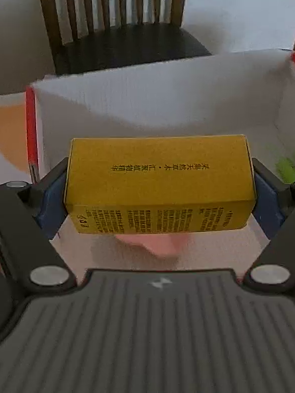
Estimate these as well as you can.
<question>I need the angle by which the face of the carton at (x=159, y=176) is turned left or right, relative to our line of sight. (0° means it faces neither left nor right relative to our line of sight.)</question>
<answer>Right by 1 degree</answer>
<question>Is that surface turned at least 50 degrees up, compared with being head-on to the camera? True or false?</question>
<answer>False</answer>
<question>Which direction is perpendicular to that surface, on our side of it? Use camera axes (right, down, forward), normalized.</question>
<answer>[0.00, -0.42, -0.91]</answer>
